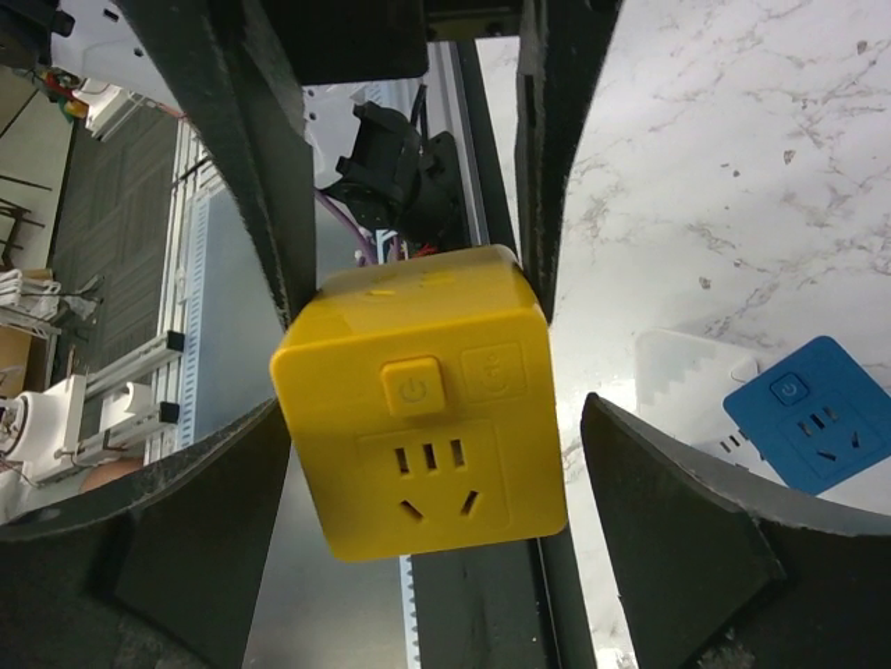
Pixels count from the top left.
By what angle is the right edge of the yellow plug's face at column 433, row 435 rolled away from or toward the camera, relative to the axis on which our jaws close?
0 degrees
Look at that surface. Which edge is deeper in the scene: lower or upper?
The lower edge
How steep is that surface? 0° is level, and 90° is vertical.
51 degrees
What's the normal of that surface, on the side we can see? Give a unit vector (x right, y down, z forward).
(0.01, 0.35, -0.94)
